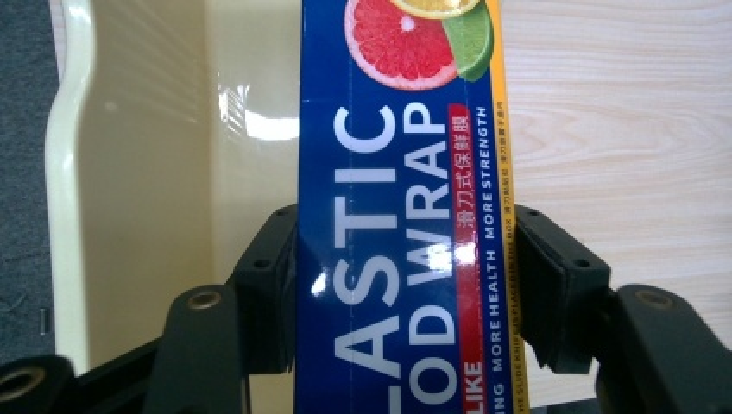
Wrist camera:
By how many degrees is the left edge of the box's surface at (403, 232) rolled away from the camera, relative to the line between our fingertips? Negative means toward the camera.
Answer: -3
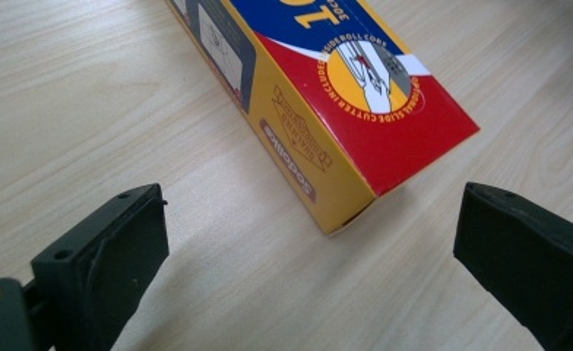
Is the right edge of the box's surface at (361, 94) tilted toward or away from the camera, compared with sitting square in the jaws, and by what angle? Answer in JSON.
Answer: {"direction": "away", "degrees": 11}
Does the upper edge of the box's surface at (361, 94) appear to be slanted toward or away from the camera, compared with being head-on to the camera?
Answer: Away
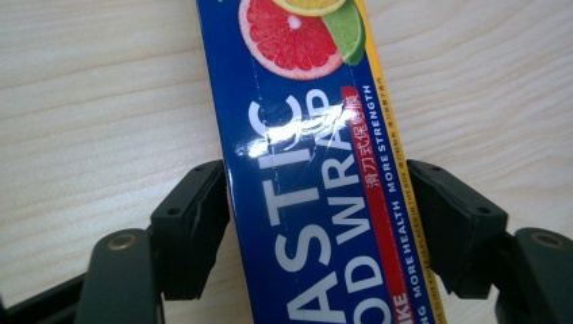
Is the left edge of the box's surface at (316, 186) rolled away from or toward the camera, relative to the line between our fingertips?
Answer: Toward
